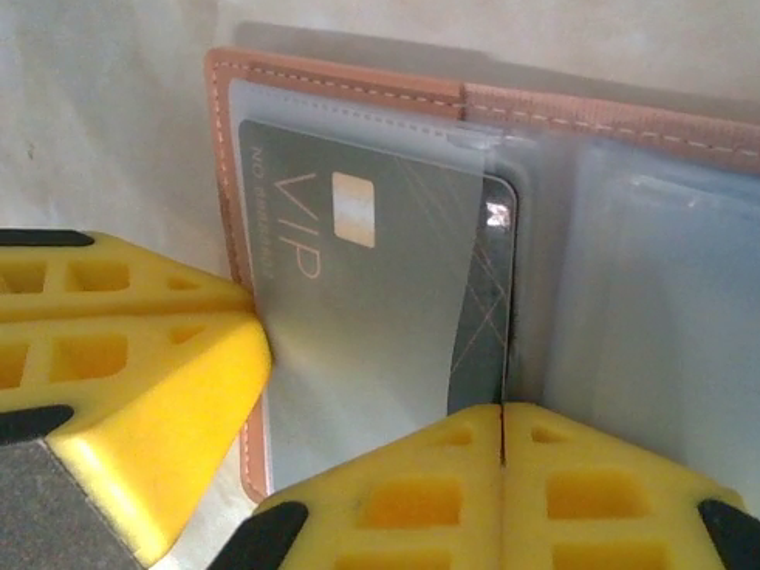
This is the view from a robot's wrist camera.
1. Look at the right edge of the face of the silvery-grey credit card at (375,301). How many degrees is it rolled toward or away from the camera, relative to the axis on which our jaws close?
32° toward.
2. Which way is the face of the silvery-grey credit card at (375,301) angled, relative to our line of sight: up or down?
Down.
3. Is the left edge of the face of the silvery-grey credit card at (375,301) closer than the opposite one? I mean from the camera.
No.
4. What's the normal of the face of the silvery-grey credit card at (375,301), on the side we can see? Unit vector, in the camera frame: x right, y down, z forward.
(-0.67, 0.31, -0.68)
